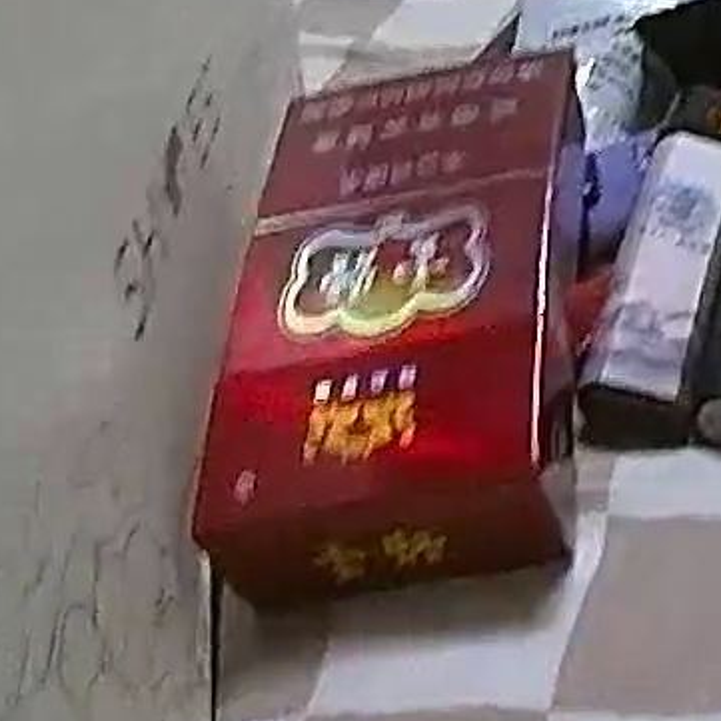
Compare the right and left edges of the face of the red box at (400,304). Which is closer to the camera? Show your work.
Normal (right, down, forward): x=-0.34, y=-0.60, z=-0.73
Result: right

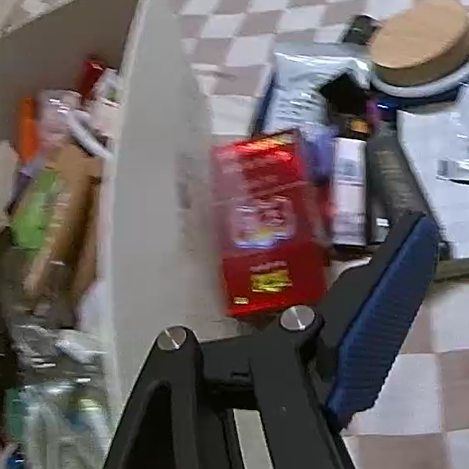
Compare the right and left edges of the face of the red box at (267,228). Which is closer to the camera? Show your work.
Normal (right, down, forward): x=-0.45, y=-0.27, z=-0.85
Result: right

